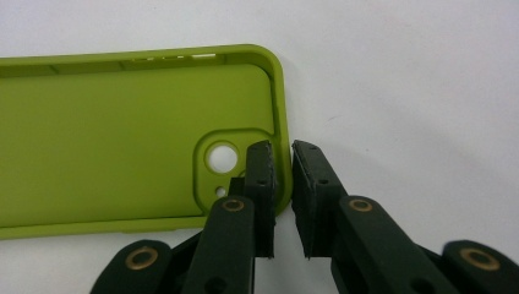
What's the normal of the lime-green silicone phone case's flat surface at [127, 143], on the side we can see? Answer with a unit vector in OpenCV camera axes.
(-0.01, -0.21, -0.98)
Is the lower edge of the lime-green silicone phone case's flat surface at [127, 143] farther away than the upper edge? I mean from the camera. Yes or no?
no
